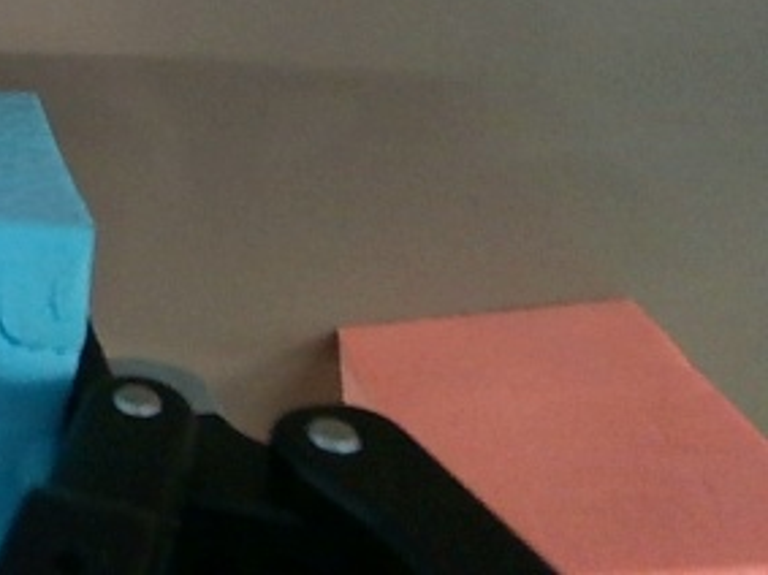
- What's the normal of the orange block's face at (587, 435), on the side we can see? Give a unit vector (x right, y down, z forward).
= (0.03, -0.77, -0.64)
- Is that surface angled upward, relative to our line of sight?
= yes
